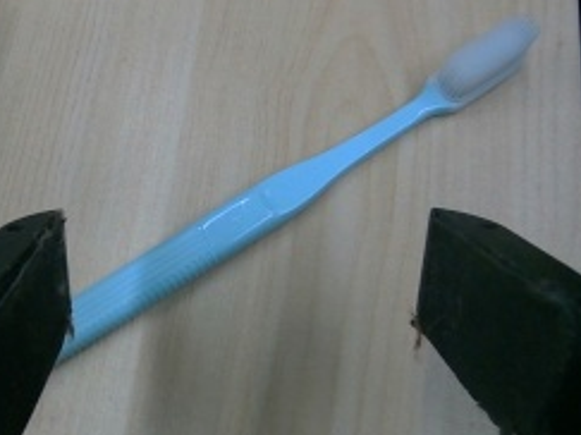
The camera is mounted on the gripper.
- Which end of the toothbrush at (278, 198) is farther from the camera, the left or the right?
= Right.
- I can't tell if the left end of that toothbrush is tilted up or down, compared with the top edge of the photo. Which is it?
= Down.
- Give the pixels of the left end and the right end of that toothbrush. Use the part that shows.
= (46, 341) and (542, 35)
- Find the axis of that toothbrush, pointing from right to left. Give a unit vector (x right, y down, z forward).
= (-0.83, 0.52, -0.20)
